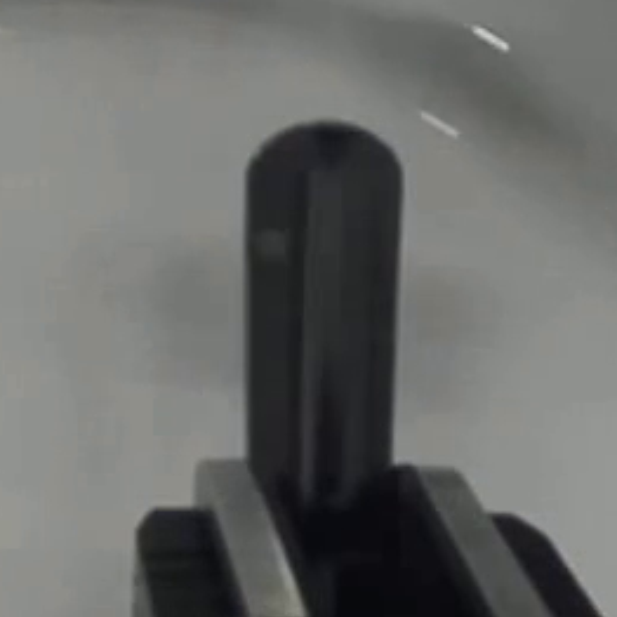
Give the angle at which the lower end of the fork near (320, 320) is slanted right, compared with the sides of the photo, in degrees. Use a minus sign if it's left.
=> -2
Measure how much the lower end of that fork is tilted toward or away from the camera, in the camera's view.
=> 6° away
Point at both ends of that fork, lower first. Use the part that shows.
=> (312, 517) and (328, 121)
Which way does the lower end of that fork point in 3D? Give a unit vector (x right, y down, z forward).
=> [-0.04, 0.99, 0.10]
